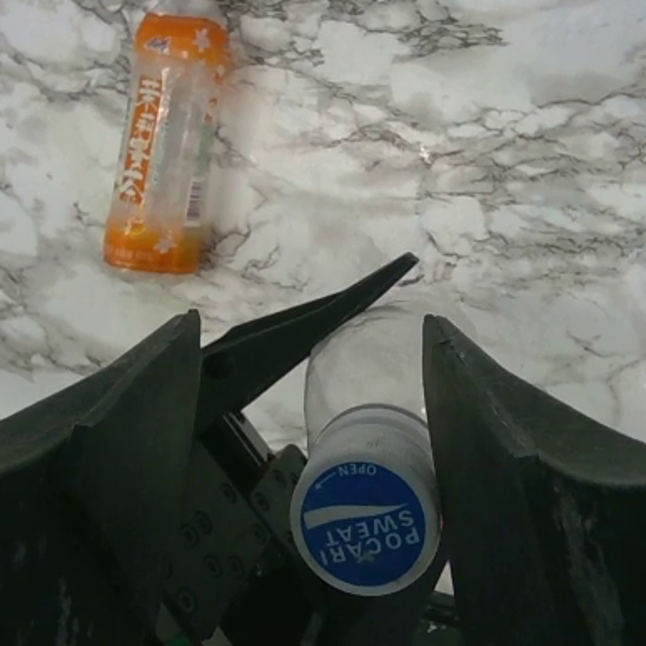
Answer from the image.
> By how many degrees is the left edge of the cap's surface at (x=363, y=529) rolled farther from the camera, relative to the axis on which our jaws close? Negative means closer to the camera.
13
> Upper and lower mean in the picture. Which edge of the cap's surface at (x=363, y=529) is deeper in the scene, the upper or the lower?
lower
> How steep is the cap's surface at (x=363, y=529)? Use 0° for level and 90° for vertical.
4 degrees
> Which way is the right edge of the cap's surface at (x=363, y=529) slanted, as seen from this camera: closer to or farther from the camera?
closer
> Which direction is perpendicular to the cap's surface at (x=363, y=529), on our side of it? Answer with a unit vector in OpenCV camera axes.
[-0.26, 0.24, -0.94]
